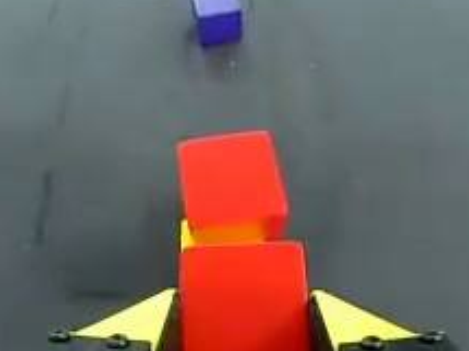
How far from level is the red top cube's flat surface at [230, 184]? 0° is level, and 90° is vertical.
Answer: 1°
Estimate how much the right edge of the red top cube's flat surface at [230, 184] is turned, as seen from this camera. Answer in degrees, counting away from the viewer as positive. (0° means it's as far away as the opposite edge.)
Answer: -2
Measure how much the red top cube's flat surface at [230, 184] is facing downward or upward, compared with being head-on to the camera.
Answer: Up by 24°
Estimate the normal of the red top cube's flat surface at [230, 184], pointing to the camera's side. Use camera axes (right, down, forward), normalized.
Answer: (-0.02, -0.43, -0.90)
